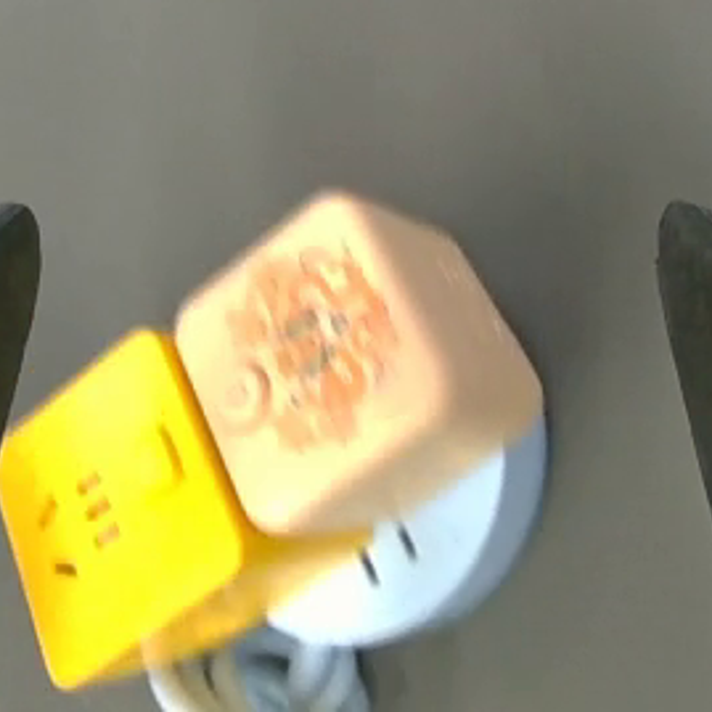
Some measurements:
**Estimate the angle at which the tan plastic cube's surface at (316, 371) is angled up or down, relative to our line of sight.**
Up by 4 degrees.

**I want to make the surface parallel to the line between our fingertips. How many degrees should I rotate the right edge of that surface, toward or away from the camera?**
Turn it away from the camera by 30 degrees.

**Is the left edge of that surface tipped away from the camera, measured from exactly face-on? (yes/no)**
Yes.

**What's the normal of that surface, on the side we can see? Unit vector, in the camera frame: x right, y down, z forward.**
[-0.49, -0.07, -0.87]

